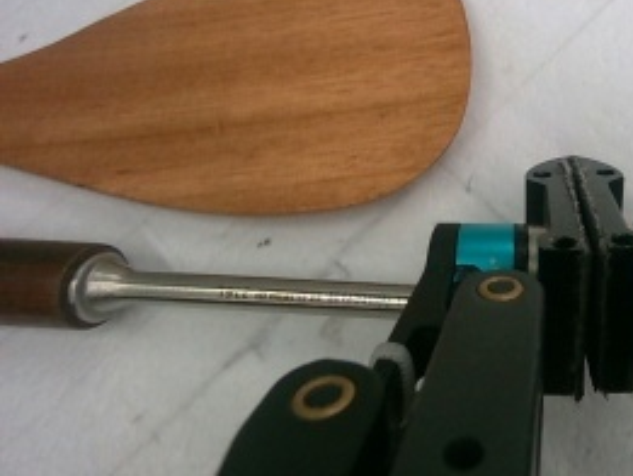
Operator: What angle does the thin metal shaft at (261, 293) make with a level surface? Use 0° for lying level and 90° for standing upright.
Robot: 2°.
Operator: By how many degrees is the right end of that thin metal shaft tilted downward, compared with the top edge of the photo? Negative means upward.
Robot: 3
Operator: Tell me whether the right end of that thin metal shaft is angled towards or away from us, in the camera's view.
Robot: Towards us.
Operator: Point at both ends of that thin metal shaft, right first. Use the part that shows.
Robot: (409, 301) and (75, 283)
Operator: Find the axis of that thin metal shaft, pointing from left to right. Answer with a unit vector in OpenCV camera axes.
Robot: (0.93, 0.06, -0.37)
